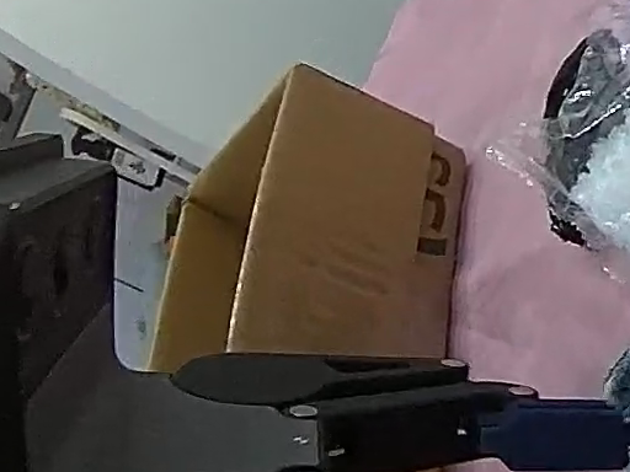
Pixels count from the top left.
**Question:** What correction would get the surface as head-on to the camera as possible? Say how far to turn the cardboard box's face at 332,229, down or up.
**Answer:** Turn it down by 22 degrees.

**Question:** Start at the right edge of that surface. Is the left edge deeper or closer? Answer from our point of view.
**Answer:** Closer.

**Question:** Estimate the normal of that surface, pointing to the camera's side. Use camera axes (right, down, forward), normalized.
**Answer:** [0.38, -0.35, -0.86]

